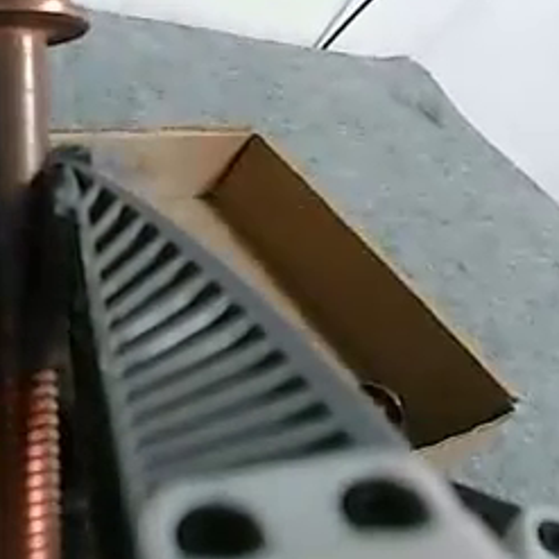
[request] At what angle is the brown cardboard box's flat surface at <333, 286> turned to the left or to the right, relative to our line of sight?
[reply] 27° to the left
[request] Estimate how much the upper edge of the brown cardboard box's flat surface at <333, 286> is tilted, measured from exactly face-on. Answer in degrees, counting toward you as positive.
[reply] 7
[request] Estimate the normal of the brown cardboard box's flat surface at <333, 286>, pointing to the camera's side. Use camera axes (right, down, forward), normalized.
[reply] (-0.49, 0.10, -0.87)
